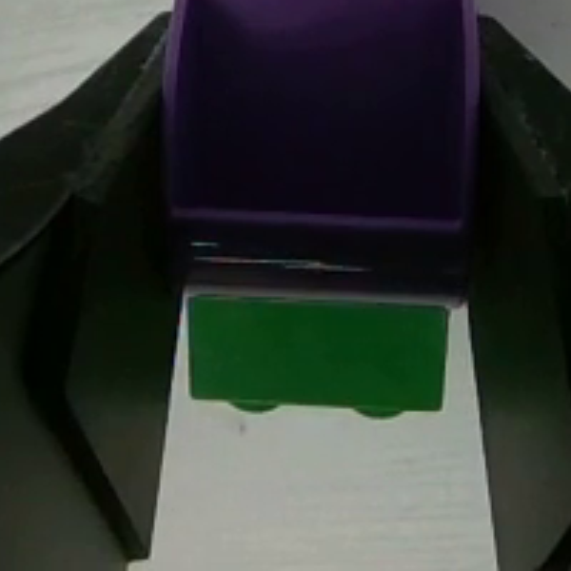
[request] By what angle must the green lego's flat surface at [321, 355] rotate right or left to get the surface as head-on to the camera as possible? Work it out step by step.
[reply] Normal (right, down, forward): [-0.07, 0.62, -0.78]
Result: turn it right by 3 degrees
